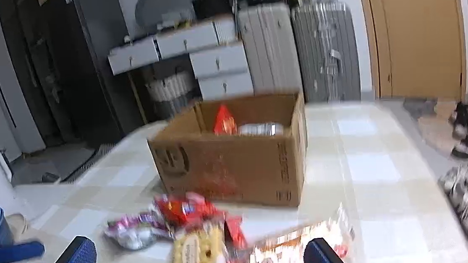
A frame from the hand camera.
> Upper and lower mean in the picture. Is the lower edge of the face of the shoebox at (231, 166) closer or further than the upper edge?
further
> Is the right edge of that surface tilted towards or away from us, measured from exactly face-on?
towards us
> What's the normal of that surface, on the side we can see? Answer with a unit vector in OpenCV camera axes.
x=-0.35, y=0.44, z=-0.83
